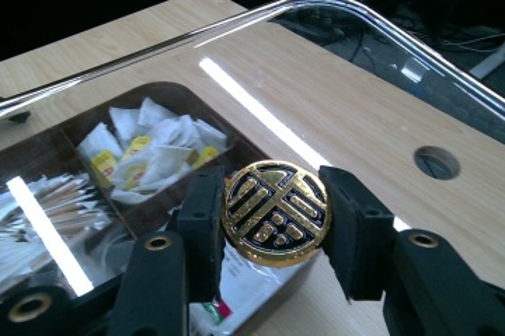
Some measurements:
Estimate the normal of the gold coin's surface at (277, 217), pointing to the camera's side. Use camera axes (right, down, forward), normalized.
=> x=-0.08, y=-0.52, z=-0.85
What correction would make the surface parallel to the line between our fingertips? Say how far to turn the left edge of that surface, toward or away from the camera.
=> turn it toward the camera by 6 deg
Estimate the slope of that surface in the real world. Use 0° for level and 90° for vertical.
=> 8 deg
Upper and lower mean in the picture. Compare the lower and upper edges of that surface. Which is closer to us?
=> lower
